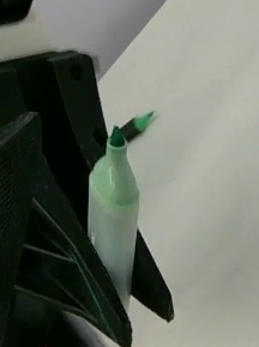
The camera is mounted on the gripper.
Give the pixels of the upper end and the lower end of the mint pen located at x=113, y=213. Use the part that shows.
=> x=108, y=128 and x=118, y=308
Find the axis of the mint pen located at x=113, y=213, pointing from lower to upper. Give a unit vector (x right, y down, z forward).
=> [-0.04, -0.82, -0.58]
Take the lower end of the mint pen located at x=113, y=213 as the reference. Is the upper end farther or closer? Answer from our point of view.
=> Closer.
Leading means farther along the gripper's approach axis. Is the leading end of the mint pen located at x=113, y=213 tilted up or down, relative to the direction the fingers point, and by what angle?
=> 62 deg up.
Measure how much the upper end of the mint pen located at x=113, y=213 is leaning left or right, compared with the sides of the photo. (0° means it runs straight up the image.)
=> 3 deg left.
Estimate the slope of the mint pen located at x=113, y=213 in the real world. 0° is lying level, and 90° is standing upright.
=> 53 deg.
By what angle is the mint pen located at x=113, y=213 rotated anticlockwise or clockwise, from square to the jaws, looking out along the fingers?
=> 0 deg.
